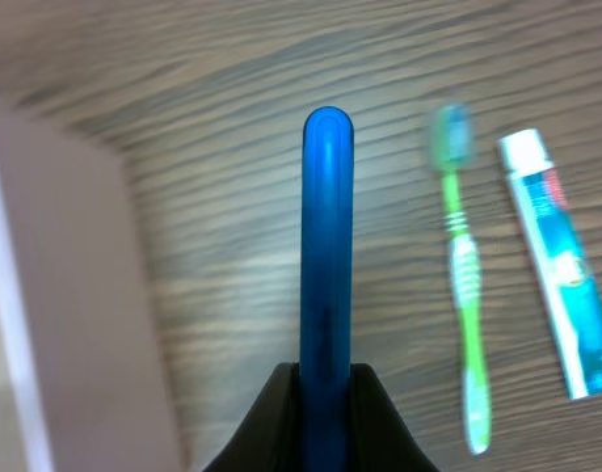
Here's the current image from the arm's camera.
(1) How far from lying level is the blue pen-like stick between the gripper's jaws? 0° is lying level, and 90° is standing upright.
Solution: 0 deg.
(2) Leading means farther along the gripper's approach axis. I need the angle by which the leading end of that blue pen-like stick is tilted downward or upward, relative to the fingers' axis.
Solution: 63 deg upward.
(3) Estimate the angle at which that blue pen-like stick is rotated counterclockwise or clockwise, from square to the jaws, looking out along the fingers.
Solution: 1 deg clockwise.
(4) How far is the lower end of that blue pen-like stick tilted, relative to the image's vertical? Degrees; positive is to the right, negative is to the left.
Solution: -1
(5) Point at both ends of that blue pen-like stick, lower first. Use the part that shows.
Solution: (324,471) and (329,108)
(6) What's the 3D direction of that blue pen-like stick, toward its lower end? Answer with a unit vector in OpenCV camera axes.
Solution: [-0.02, 1.00, -0.03]
